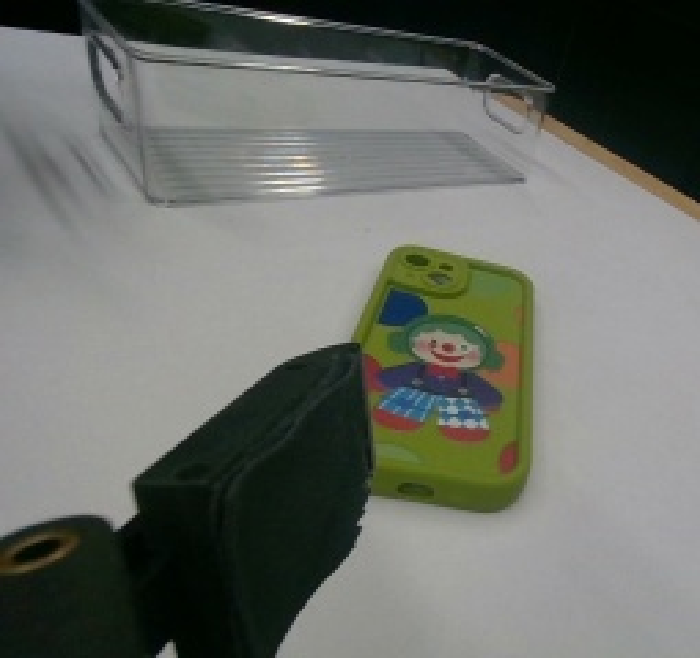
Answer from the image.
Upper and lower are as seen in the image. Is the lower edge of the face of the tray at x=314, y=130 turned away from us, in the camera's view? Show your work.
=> Normal (right, down, forward): (0.45, 0.67, -0.59)
Result: yes
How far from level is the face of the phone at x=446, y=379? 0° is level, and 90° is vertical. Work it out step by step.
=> Normal (right, down, forward): (0.08, -0.79, -0.60)
Up: (0.08, -0.79, -0.60)
Result: 0°
